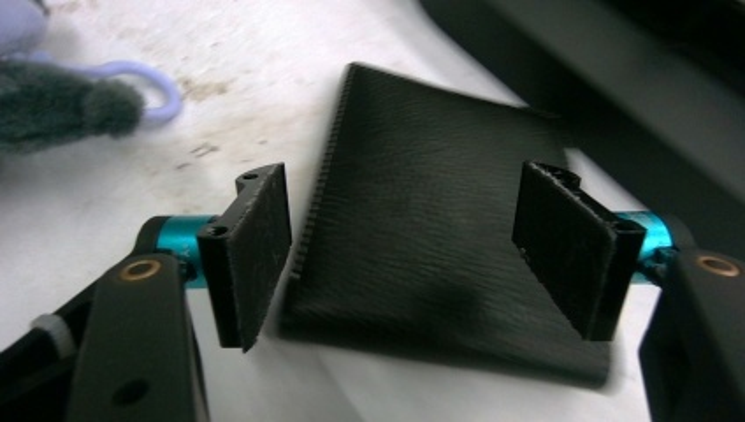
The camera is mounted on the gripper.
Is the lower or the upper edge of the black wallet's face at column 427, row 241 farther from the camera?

the upper edge

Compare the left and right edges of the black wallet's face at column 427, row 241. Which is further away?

the right edge

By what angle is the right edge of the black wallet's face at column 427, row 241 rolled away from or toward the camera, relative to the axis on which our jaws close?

10° away from the camera

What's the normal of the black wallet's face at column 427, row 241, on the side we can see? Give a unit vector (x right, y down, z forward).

x=0.18, y=-0.53, z=-0.83

